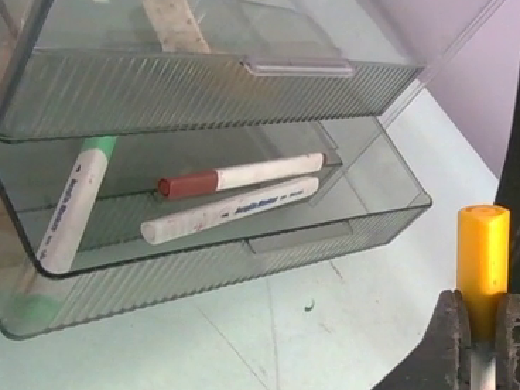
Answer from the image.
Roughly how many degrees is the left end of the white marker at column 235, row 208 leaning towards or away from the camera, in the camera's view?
towards by 42°
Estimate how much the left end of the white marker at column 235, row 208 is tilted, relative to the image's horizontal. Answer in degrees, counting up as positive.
-17
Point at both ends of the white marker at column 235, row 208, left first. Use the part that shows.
column 142, row 236 and column 319, row 182
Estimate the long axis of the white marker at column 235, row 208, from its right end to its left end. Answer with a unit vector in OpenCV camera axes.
x=-0.69, y=0.22, z=-0.69
